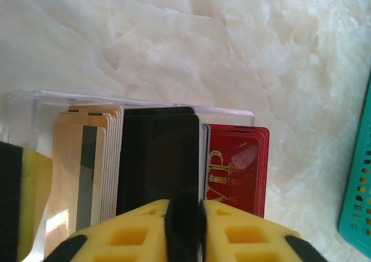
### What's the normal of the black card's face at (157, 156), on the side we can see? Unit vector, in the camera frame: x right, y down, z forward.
[-0.30, -0.06, -0.95]

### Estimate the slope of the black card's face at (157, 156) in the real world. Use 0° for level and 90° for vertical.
46 degrees

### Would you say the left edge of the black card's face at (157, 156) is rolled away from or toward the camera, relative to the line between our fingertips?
Away

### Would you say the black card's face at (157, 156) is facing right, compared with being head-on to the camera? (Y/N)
N

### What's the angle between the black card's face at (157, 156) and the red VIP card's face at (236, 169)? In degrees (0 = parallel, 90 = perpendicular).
4 degrees

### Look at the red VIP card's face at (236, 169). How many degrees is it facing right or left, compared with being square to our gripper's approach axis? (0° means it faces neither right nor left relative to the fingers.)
Left by 17 degrees

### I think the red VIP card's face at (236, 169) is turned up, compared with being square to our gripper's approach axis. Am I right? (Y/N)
Y

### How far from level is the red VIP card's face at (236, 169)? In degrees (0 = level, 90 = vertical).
42 degrees

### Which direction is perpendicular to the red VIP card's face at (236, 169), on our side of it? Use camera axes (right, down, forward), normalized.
[-0.26, -0.02, -0.97]

